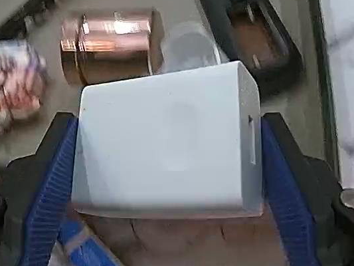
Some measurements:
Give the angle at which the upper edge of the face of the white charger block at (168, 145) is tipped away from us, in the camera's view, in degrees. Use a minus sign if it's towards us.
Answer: 12
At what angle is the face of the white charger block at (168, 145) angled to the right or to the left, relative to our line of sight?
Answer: 15° left
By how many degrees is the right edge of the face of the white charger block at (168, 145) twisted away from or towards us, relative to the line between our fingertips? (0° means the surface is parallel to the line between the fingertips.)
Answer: 16° towards
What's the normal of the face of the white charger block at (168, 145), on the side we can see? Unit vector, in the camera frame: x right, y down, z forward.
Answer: x=-0.24, y=-0.23, z=-0.94
